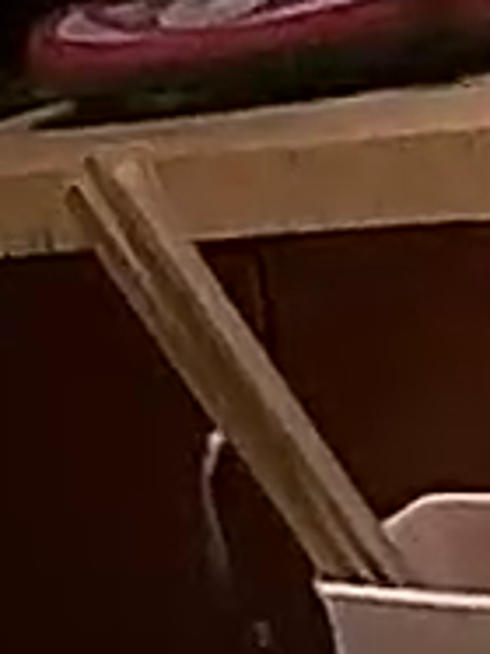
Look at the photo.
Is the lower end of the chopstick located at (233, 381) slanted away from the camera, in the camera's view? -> yes
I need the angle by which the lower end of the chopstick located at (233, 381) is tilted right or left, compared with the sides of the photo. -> right by 35 deg
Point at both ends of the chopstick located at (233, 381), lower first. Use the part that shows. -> (386, 593) and (87, 164)
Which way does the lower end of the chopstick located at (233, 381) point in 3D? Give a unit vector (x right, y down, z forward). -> [0.57, 0.80, 0.20]
